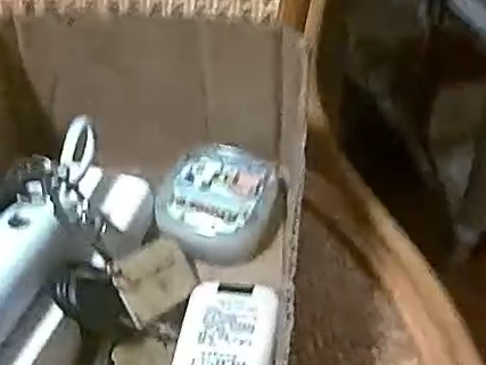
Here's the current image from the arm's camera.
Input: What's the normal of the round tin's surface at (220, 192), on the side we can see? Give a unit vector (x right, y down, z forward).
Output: (0.01, -0.58, -0.81)
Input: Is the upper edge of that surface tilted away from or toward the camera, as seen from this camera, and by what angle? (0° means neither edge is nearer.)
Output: away from the camera by 35 deg
